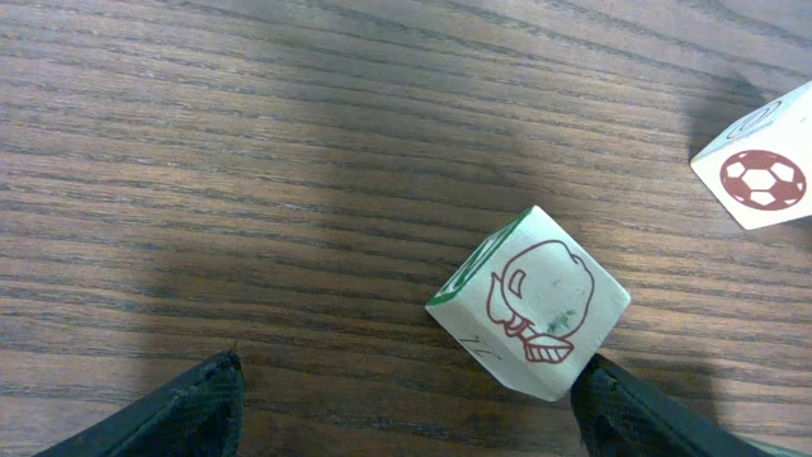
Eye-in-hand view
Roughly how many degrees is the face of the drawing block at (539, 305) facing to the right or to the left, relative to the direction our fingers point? 9 degrees right
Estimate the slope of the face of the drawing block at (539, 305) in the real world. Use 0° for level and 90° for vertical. 3 degrees
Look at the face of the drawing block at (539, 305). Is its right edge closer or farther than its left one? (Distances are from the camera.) Farther
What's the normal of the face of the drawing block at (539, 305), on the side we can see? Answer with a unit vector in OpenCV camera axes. [0.12, -0.19, -0.97]
